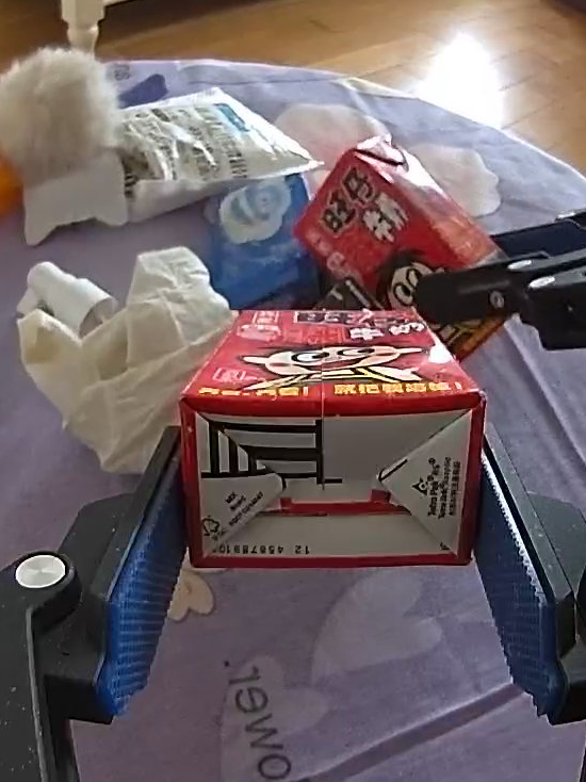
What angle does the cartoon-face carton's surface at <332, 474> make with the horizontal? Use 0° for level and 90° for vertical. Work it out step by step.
Normal (right, down, forward): (-0.02, 0.27, -0.96)
Up: (0.09, -0.56, -0.82)
Result: 50°.
